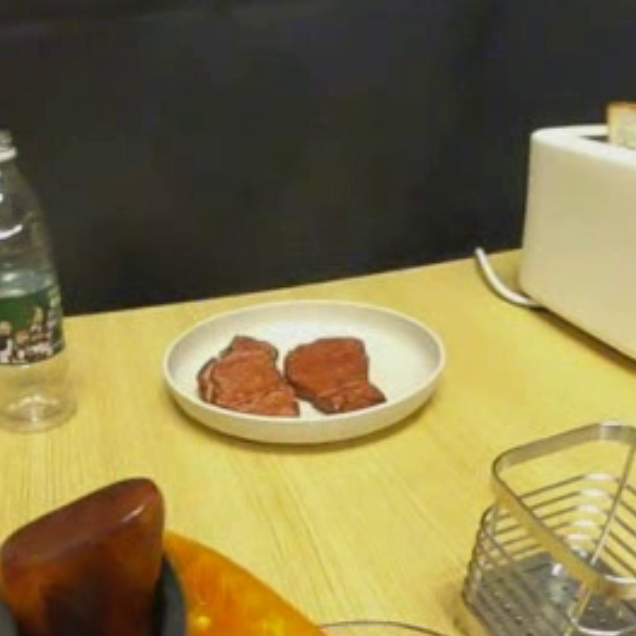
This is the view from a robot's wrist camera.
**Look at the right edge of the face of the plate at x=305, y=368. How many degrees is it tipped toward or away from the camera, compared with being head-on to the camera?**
2° toward.

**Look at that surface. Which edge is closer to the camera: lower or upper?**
Lower.

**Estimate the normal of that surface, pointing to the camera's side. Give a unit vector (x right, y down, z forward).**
x=-0.02, y=-0.92, z=-0.40

